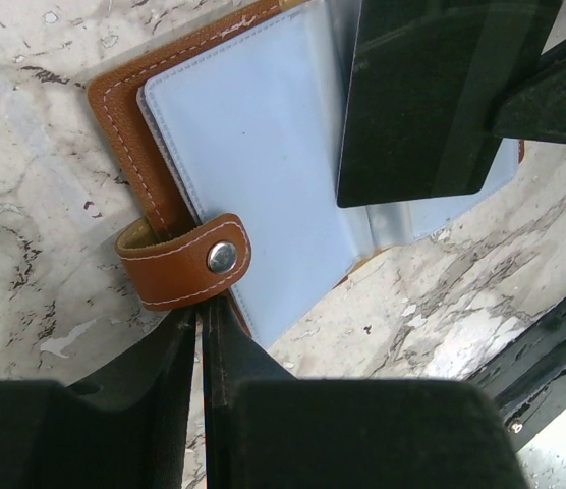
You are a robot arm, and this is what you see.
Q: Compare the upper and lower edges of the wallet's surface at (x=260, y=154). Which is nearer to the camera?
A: upper
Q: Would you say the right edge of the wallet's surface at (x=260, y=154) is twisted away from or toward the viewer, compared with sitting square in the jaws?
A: away
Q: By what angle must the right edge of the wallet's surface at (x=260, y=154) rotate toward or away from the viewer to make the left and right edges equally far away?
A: turn it toward the viewer by 35°
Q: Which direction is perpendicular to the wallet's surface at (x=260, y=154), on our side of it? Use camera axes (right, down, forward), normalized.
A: [0.61, 0.30, -0.73]
